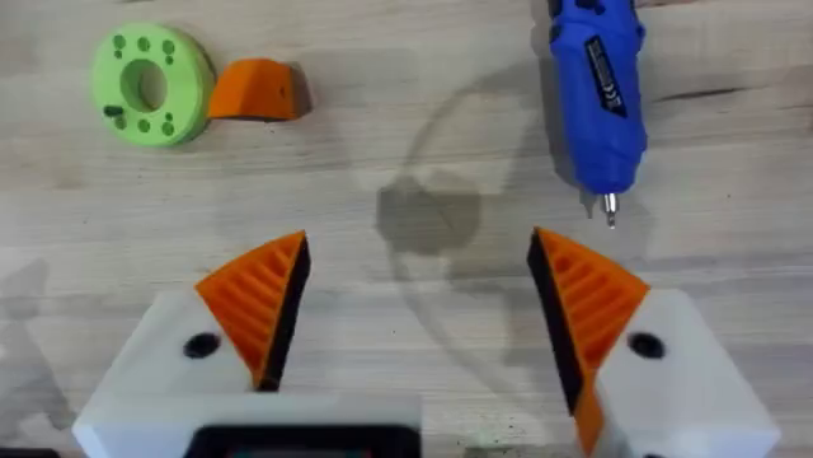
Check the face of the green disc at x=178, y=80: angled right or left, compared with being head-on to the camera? left
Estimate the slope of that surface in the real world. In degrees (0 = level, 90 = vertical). 0 deg
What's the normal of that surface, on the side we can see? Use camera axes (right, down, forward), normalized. (-0.15, 0.20, -0.97)
